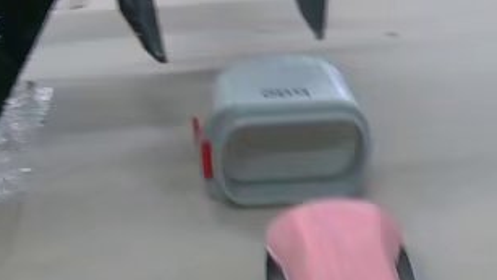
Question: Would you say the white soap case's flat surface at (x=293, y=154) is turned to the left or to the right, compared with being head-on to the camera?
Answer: Right

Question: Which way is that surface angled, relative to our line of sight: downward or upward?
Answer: Down

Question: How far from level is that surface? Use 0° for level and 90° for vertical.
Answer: 80 degrees

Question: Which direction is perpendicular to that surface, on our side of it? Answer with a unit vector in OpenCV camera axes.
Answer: x=0.11, y=0.25, z=-0.96

